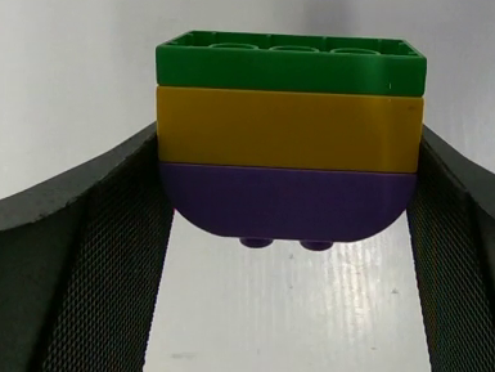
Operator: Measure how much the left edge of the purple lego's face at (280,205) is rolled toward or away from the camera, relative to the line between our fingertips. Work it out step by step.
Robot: Normal (right, down, forward): x=-0.14, y=0.45, z=-0.88
Line between the fingertips: x=0.99, y=0.03, z=-0.13
Result: away by 1°
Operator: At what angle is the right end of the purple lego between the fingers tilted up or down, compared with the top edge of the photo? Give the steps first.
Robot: Ends: right (416,210); left (155,199)
Result: down by 2°
